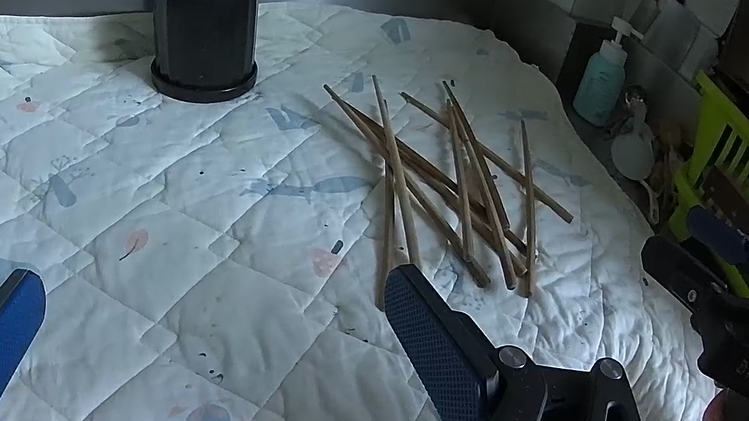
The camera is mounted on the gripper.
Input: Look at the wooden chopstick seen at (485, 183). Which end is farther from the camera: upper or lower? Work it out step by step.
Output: Ends: upper (446, 81); lower (513, 289)
Axis, lower to upper (right, down, forward): (-0.02, -0.69, 0.72)
Result: Upper.
